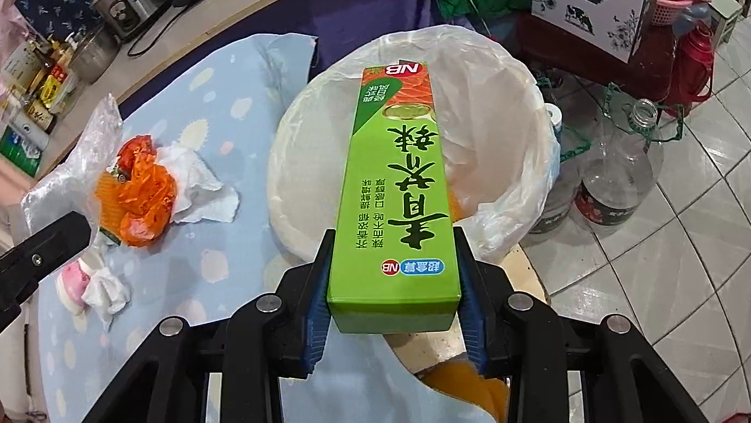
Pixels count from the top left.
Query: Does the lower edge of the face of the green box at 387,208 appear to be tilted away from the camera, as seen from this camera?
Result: No.
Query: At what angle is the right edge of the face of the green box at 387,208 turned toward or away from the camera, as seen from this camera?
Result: Toward the camera by 5°.
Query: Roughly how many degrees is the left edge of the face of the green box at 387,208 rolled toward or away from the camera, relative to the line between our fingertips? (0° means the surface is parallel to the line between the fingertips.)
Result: Away from the camera by 3°.
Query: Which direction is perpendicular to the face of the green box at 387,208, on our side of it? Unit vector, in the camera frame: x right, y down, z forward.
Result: x=-0.09, y=-0.63, z=-0.77
